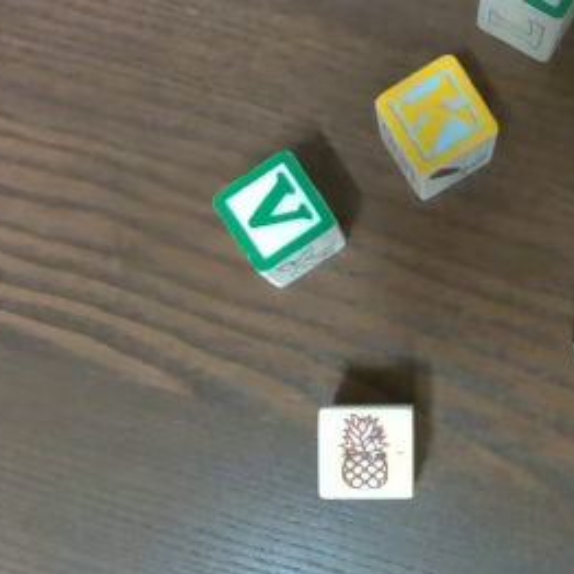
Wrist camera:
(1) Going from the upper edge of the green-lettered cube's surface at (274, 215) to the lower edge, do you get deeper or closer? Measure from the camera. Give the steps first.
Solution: Normal (right, down, forward): x=-0.19, y=-0.15, z=-0.97
Result: closer
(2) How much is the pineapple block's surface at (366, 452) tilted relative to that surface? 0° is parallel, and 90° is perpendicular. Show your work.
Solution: Normal (right, down, forward): x=-0.19, y=-0.13, z=-0.97
Other normal: x=-0.19, y=-0.15, z=-0.97
Result: 1°
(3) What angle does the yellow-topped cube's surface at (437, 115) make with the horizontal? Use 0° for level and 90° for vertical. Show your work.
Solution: Normal (right, down, forward): x=-0.18, y=-0.14, z=-0.97
Up: x=-0.19, y=-0.15, z=-0.97
Result: 1°
